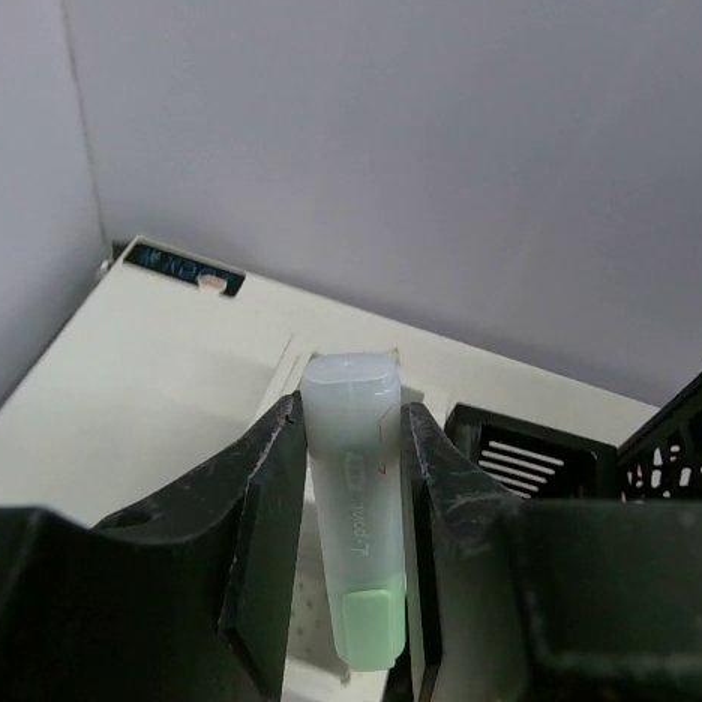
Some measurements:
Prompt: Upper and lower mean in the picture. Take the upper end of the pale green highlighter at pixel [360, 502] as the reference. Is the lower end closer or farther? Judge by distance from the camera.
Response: farther

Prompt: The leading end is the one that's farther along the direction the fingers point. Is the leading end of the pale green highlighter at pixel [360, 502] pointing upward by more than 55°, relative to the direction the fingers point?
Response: yes

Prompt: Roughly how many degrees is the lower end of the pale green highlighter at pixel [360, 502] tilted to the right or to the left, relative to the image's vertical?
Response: right by 5°

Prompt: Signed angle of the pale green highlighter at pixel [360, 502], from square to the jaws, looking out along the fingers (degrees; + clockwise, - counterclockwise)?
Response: -3

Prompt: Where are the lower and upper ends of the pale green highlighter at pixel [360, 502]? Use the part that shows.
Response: [374, 669] and [347, 354]

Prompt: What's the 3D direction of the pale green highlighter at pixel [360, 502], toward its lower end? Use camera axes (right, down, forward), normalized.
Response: [0.07, 0.87, 0.49]

